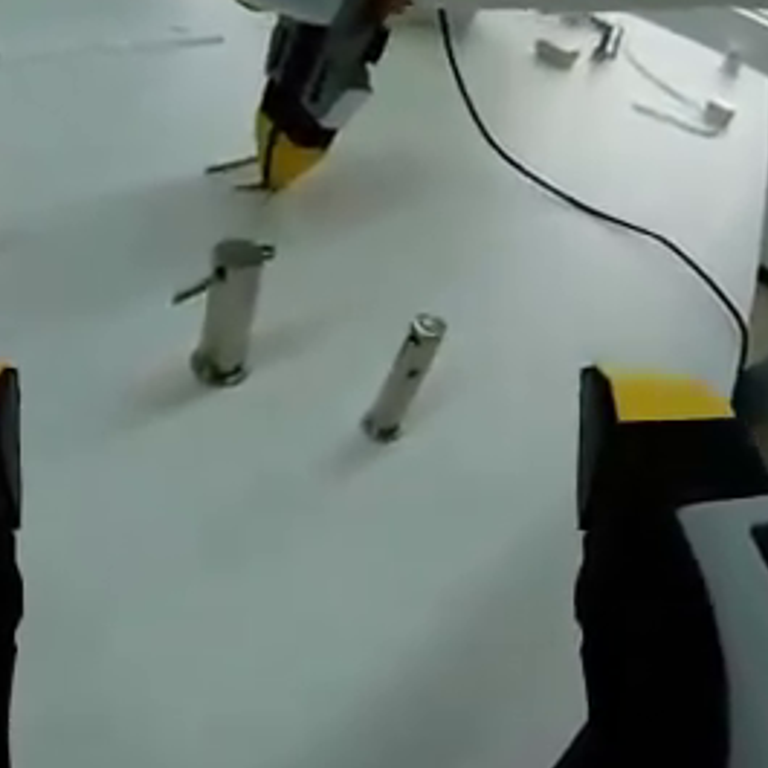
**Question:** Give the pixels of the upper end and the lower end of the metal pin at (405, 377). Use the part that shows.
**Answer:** (434, 315) and (374, 438)

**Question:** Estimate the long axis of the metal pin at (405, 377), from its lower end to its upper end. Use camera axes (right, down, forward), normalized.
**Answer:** [0.29, -0.65, -0.70]

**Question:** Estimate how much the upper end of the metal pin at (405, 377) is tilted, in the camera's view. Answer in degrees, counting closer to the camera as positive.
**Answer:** 44

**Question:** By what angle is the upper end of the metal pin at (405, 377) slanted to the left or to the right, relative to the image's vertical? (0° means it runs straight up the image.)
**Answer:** 26° right

